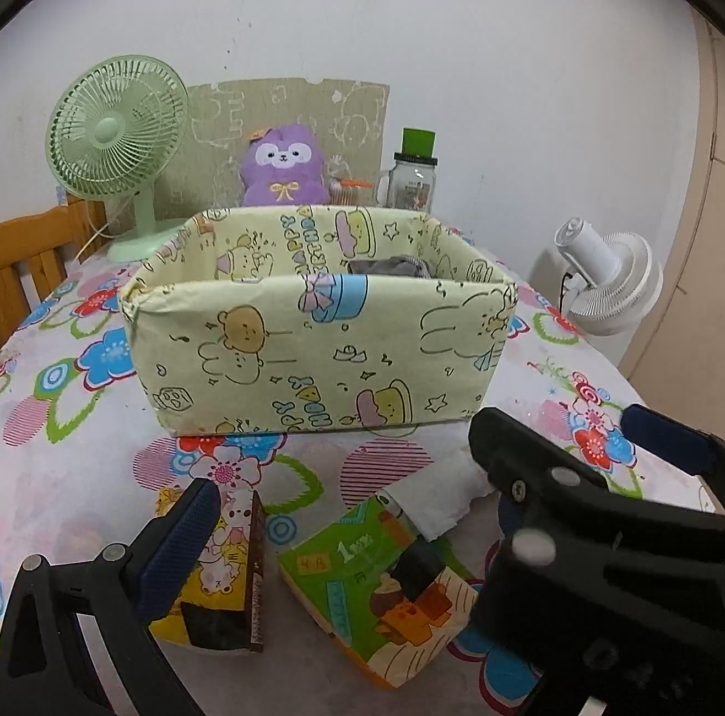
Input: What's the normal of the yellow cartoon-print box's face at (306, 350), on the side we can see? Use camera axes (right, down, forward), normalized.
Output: x=0.18, y=0.62, z=-0.76
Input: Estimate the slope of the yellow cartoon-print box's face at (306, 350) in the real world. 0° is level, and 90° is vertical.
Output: 89 degrees
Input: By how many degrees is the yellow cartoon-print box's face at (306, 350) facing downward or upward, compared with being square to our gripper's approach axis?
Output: 28 degrees down
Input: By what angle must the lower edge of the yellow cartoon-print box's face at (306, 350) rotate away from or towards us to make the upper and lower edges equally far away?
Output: turn it 37 degrees towards us
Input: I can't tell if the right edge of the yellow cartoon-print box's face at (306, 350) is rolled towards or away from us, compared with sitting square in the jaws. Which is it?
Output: away
